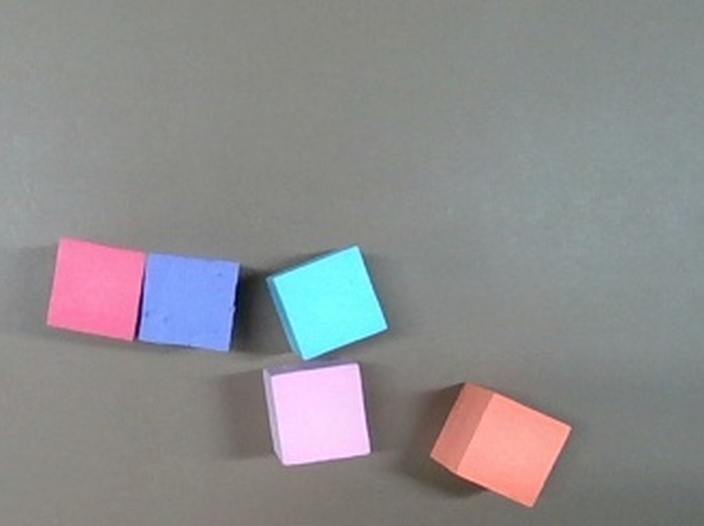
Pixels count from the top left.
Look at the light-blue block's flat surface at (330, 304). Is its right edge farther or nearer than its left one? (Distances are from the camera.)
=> farther
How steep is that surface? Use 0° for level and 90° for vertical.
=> 0°
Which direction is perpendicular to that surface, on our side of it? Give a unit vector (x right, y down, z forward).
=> x=0.20, y=-0.01, z=-0.98
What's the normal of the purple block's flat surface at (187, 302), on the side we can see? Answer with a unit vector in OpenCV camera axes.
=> x=0.17, y=-0.02, z=-0.99
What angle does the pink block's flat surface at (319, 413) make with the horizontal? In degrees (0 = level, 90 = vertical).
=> 0°
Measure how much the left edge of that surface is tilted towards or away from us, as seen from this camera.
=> towards us by 9°
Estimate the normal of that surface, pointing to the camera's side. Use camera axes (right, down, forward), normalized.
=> x=0.20, y=-0.02, z=-0.98
